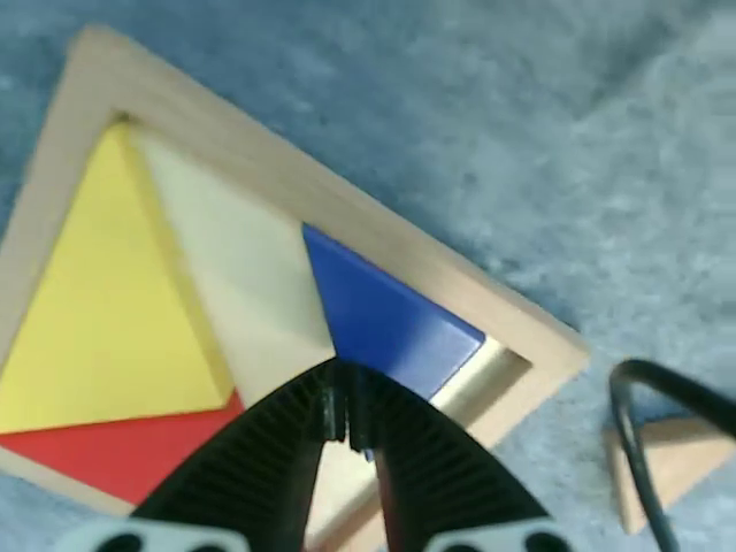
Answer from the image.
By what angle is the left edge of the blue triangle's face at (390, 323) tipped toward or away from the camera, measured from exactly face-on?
away by 4 degrees

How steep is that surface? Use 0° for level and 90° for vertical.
4 degrees

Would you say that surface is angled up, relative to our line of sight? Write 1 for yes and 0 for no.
0

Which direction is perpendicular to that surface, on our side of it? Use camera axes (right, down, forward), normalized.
[-0.09, 0.54, -0.84]

